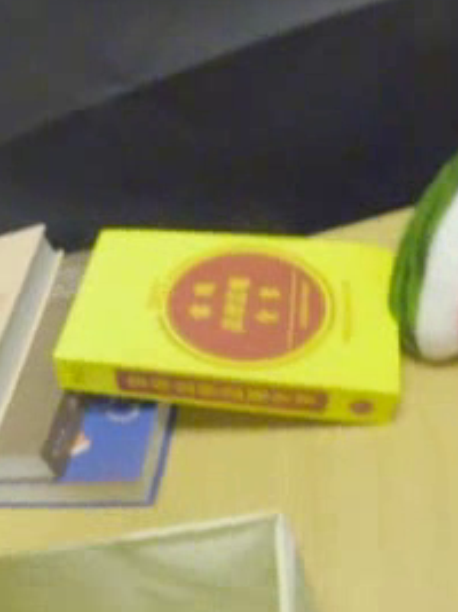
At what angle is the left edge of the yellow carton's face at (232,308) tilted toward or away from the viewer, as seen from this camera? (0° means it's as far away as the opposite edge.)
0 degrees
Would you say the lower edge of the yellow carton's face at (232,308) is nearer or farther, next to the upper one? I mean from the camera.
Nearer
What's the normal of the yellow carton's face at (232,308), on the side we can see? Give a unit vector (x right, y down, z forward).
(0.00, -0.68, -0.74)
